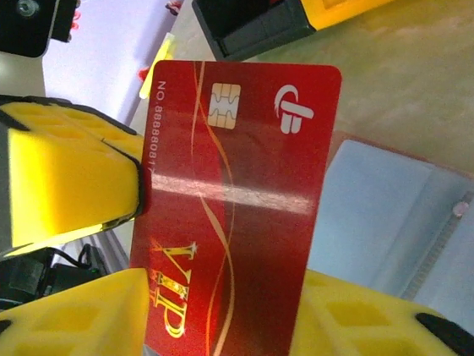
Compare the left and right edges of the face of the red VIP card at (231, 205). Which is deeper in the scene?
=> The left edge
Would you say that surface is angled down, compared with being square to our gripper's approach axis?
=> No
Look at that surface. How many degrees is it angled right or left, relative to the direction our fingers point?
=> 37 degrees left
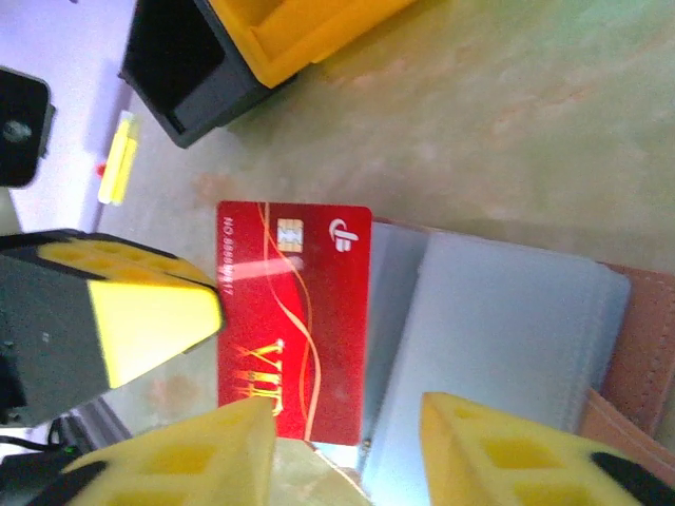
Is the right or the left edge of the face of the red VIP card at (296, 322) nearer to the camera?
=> The right edge
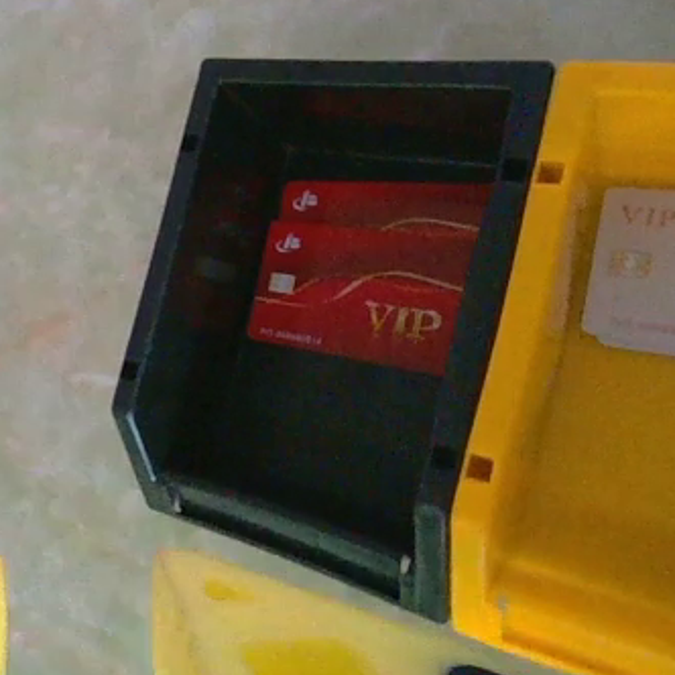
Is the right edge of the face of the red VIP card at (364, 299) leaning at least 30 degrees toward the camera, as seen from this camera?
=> No
